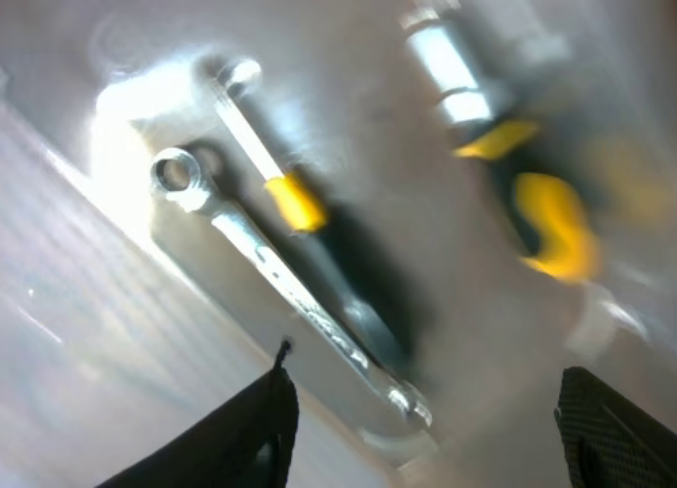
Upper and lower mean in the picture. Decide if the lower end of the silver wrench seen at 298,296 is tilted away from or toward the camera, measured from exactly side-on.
away from the camera
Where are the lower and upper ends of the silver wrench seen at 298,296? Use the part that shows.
425,430 and 163,150
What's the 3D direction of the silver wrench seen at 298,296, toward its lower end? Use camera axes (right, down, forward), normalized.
(0.62, 0.75, 0.24)
